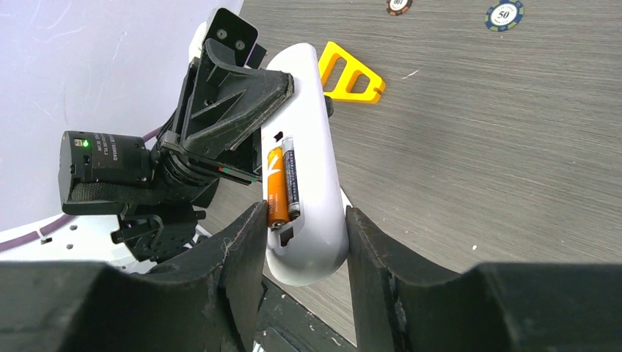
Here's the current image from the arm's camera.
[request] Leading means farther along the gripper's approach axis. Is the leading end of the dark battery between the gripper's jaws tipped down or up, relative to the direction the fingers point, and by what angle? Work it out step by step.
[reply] Ends: upper 287,136; lower 295,219
Axis, lower to upper (right, down, forward): [-0.12, -0.85, 0.52]
Fingers: [0.01, -0.77, 0.64]
Result: up by 8 deg
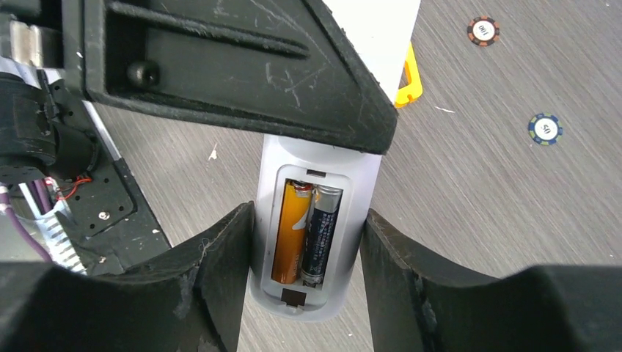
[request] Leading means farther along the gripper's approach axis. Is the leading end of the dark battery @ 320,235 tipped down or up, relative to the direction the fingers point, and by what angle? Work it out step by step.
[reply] Ends: upper 331,187; lower 309,286
Axis, lower to upper (right, down, forward): [0.19, -0.95, -0.26]
Fingers: [0.01, -0.77, 0.64]
Result: up by 55 deg
